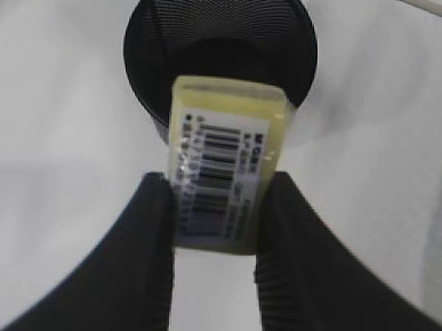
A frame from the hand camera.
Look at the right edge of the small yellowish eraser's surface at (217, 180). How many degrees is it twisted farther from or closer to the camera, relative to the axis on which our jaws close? 0 degrees
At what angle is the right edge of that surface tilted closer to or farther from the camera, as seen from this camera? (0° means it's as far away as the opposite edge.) 1 degree farther
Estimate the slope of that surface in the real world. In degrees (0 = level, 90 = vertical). 31 degrees
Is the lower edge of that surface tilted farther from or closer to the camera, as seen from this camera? farther
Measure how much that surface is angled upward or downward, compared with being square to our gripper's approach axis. 10 degrees up
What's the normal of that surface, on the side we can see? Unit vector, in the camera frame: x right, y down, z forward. x=0.03, y=0.40, z=-0.92
